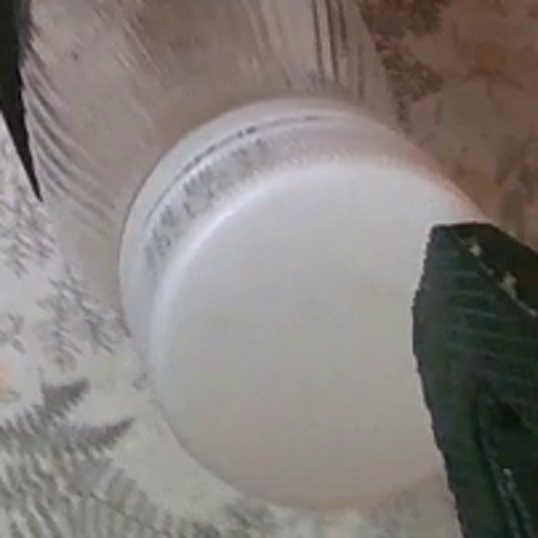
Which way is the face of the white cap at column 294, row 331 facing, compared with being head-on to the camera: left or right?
Right

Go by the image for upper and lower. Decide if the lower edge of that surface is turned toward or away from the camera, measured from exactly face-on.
Away

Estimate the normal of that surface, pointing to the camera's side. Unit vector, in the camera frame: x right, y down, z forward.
(0.26, 0.45, -0.86)

